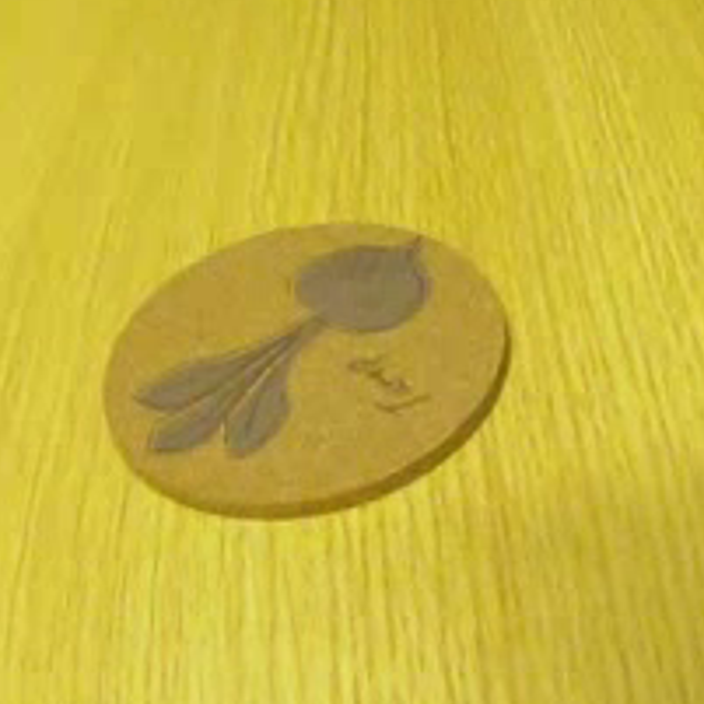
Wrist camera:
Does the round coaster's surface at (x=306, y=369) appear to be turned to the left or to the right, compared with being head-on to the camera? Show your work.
Normal (right, down, forward): [-0.16, -0.73, -0.67]
Result: to the left
